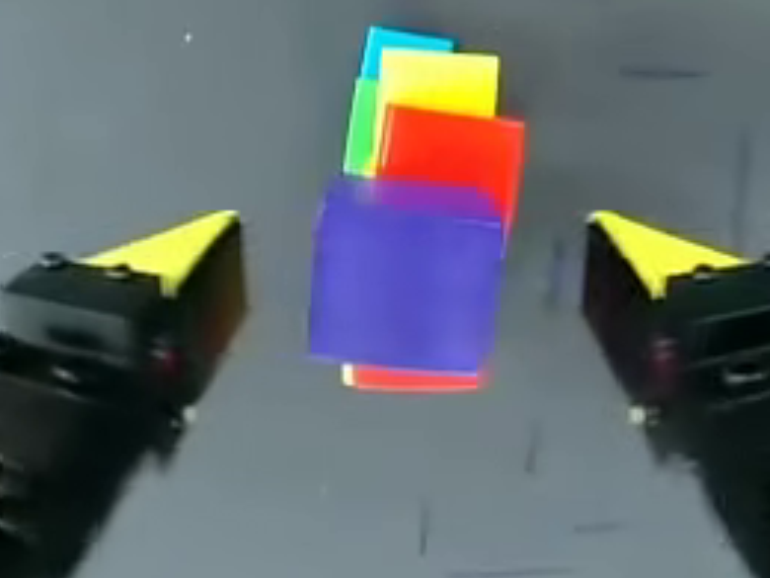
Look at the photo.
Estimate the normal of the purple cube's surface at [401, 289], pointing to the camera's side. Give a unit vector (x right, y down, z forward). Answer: (-0.02, 0.44, -0.90)
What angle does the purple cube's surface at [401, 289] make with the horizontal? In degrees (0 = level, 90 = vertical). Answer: 6 degrees
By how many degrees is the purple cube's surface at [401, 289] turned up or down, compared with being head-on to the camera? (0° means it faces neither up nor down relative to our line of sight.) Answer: 26 degrees down
